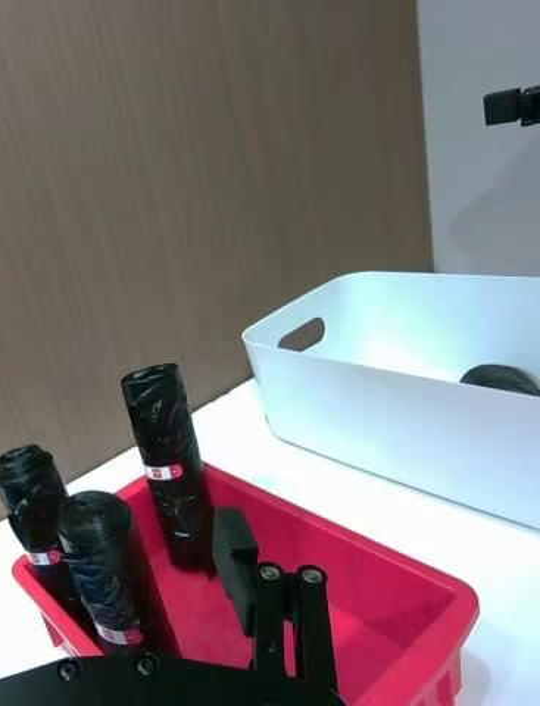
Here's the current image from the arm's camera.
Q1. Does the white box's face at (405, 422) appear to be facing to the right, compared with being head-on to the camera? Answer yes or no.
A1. No

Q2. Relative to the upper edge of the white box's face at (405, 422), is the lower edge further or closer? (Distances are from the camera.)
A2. Further

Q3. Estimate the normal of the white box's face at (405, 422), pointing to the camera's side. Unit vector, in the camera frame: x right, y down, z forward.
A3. (-0.63, 0.49, -0.60)

